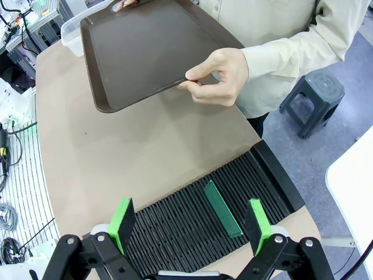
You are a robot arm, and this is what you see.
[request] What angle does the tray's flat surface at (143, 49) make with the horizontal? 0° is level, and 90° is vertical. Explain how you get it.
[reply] Normal (right, down, forward): x=-0.07, y=-0.38, z=-0.92
Up: x=-0.11, y=-0.39, z=-0.92
Result: 2°
